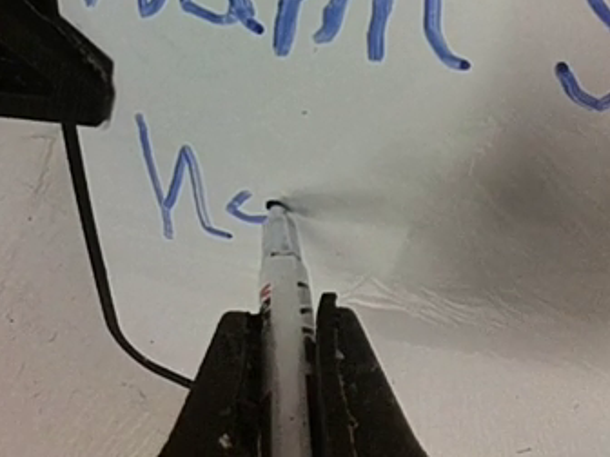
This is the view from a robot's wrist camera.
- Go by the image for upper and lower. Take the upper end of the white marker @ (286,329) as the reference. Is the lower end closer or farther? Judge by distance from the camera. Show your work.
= Ends: lower (292,456); upper (281,201)
Axis, upper to lower (right, down, forward): x=0.05, y=0.46, z=-0.89
Result: closer
